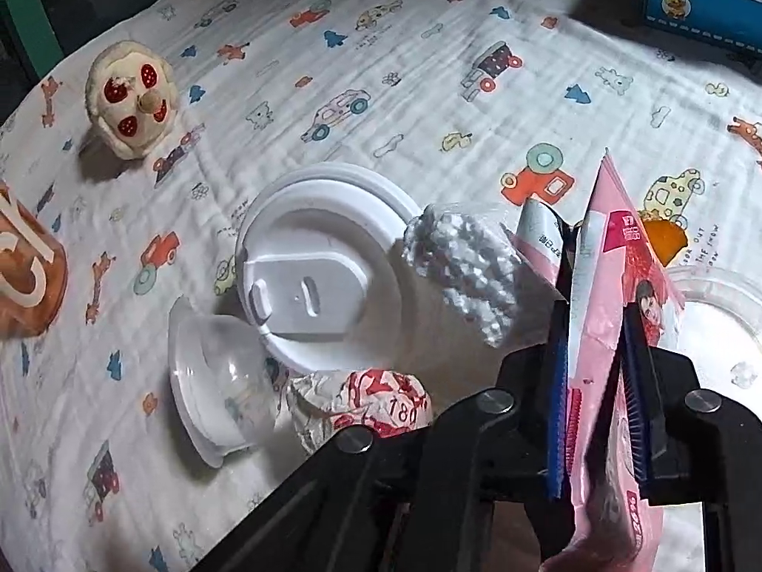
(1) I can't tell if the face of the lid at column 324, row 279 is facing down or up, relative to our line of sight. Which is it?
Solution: down
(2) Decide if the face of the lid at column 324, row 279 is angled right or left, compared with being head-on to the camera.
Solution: left
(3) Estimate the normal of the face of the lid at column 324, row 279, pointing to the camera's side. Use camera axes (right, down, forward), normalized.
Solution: [-0.14, 0.26, -0.96]
